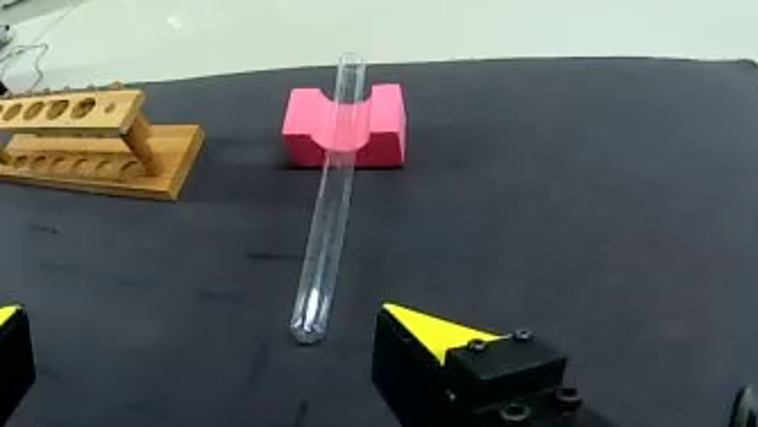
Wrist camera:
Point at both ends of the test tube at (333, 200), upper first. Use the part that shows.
(355, 54) and (303, 344)
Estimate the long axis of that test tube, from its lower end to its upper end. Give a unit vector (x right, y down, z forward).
x=0.12, y=-0.92, z=0.36
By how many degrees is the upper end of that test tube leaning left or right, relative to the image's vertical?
right by 10°
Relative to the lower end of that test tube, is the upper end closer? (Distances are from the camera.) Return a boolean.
false
